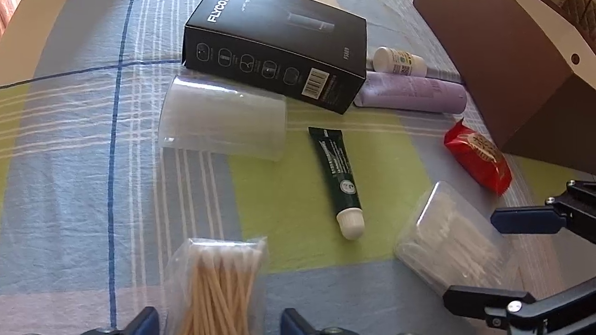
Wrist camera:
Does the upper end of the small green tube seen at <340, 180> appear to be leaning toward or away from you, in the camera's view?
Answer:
Away
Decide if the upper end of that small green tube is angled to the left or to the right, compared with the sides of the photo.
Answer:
Left
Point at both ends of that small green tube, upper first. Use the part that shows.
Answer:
<322, 123> and <355, 239>
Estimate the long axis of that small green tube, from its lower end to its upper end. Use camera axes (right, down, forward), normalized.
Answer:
x=-0.16, y=-0.77, z=0.62
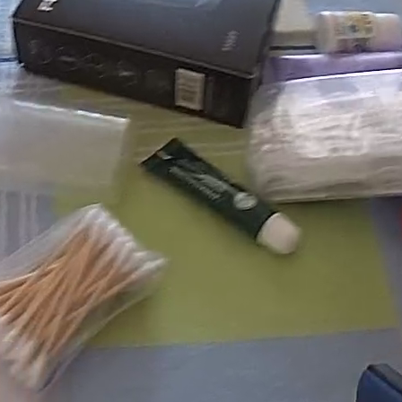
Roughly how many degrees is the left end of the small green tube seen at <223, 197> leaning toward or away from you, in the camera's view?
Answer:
26 degrees away
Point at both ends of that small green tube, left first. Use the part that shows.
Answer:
<152, 146> and <295, 249>
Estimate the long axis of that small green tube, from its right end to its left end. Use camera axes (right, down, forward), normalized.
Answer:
x=-0.72, y=-0.53, z=0.45
